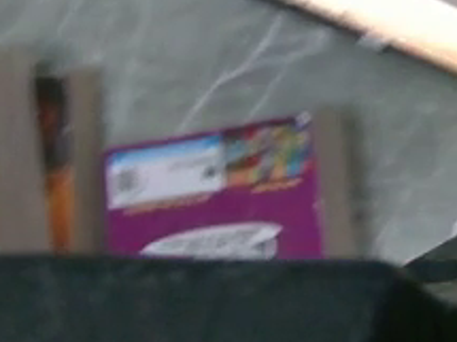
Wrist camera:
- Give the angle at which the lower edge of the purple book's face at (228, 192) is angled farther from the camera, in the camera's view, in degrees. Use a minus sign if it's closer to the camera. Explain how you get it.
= Normal (right, down, forward): (-0.59, 0.03, -0.81)
Result: 3
